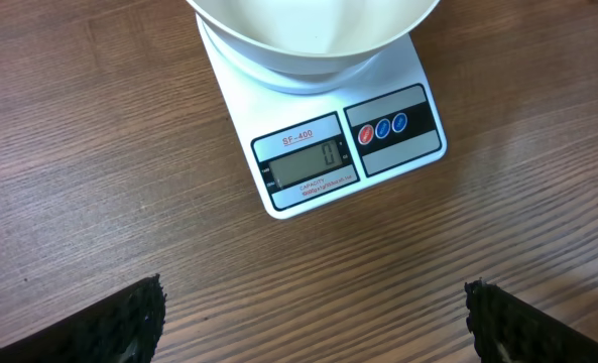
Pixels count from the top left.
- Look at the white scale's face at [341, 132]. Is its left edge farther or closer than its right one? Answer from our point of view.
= closer
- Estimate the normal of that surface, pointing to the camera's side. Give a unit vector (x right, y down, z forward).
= x=0.10, y=0.02, z=-0.99
